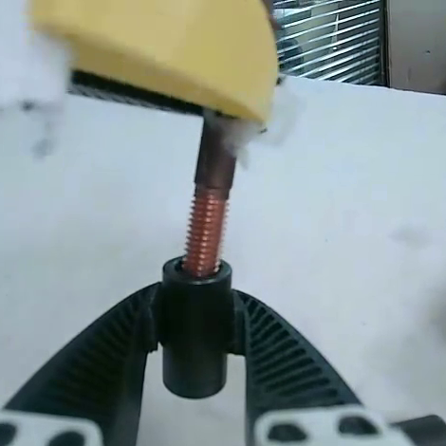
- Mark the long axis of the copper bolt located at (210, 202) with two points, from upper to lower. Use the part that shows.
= (219, 124) and (200, 277)
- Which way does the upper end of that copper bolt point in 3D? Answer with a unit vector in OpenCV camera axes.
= (0.12, -0.98, -0.17)
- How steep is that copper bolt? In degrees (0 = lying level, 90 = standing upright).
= 63°
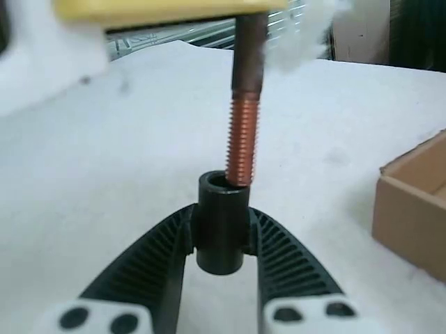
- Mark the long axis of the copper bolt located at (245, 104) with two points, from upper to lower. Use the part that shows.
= (252, 12) and (239, 186)
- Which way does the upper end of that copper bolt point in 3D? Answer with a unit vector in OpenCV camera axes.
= (0.05, -0.94, -0.34)
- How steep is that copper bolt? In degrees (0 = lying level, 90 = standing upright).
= 73°
